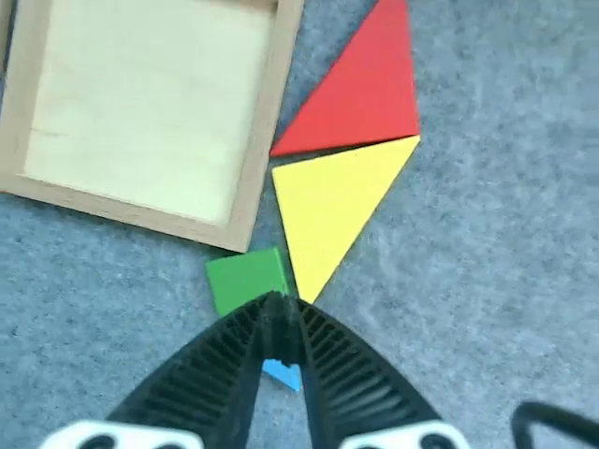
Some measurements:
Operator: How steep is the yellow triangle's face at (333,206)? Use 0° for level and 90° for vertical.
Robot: 4 degrees
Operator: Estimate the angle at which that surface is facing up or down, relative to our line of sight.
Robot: 1 degree down
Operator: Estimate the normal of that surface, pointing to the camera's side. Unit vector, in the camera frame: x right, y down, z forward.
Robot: x=-0.09, y=0.07, z=-0.99
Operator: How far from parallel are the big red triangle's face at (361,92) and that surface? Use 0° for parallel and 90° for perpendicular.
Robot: 2 degrees
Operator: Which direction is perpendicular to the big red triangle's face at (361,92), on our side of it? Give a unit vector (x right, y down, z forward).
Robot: x=-0.05, y=0.09, z=-0.99
